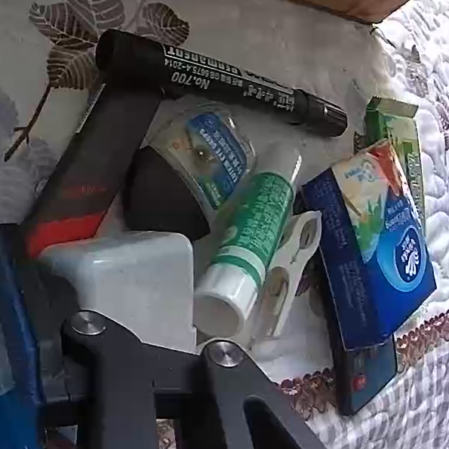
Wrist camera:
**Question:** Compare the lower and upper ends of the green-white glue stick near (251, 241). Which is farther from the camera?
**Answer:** upper

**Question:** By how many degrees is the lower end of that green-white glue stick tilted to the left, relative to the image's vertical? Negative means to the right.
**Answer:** 24

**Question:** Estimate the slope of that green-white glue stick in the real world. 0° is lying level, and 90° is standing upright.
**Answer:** 14°

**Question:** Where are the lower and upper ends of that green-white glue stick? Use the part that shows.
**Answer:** (204, 333) and (287, 145)

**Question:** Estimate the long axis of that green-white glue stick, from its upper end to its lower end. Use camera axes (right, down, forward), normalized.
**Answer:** [-0.33, 0.63, -0.71]

